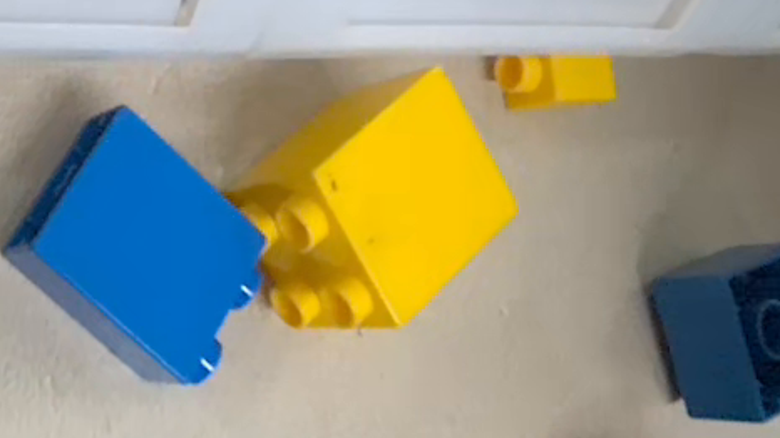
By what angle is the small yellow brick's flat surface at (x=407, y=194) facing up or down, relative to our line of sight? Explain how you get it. Normal (right, down, forward): [0.62, -0.09, -0.78]
Result: 8 degrees up.
